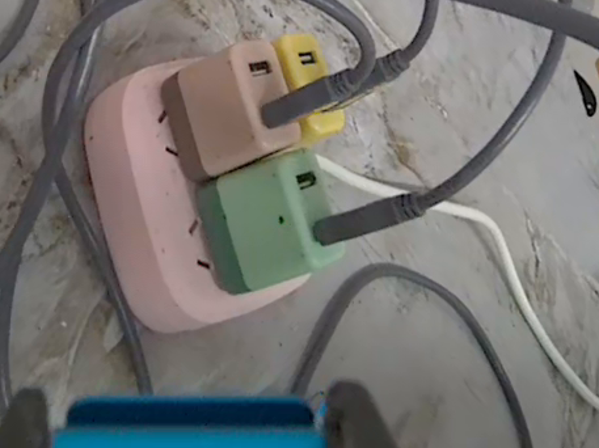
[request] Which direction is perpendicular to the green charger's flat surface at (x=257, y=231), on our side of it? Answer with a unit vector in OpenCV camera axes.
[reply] (-0.34, 0.28, -0.90)
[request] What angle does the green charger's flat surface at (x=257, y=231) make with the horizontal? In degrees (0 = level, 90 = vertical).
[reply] 76 deg.
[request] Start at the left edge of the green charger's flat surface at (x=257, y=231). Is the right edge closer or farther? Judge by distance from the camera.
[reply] Closer.
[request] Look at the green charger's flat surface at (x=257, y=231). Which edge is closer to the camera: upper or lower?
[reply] The upper edge.
